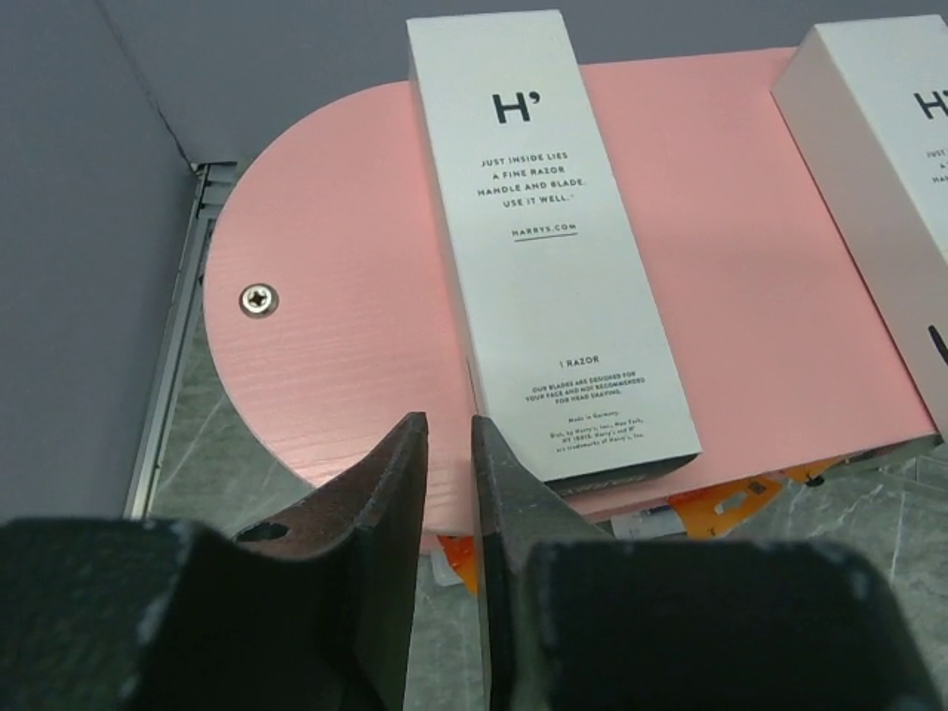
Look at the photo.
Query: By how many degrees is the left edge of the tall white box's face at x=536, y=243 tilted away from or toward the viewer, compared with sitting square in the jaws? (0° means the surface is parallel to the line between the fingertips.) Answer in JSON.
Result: {"direction": "toward", "degrees": 6}
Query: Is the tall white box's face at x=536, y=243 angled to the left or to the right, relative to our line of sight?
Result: right
